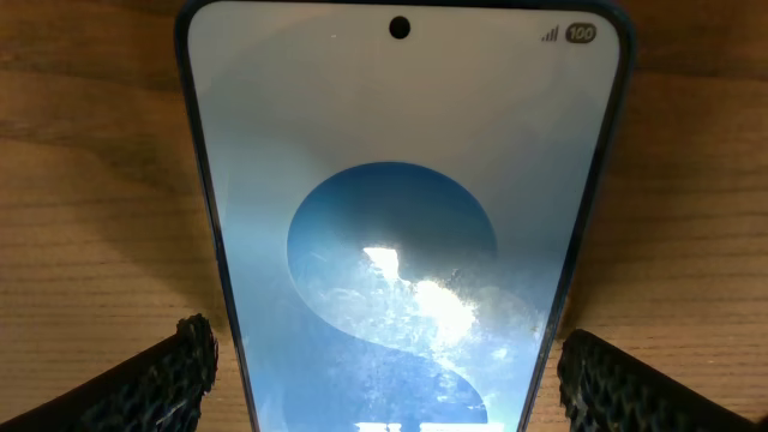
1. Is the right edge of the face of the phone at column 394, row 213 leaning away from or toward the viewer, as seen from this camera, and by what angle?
1° toward.
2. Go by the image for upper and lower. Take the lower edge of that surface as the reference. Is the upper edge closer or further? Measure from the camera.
Closer.
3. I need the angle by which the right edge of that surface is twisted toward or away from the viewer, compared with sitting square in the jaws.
2° toward.
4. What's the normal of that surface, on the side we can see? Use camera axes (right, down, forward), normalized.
x=-0.05, y=0.41, z=-0.91
